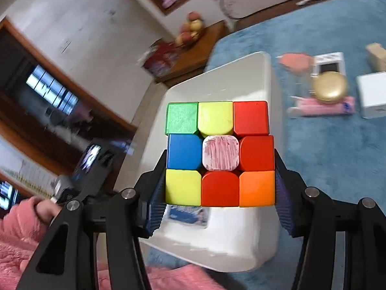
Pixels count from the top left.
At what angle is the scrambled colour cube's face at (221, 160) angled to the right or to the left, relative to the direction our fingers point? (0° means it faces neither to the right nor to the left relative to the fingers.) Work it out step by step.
Normal (right, down, forward): (-0.17, -0.12, -0.98)
Fingers: (0.13, -0.46, 0.88)
Result: Left by 3°
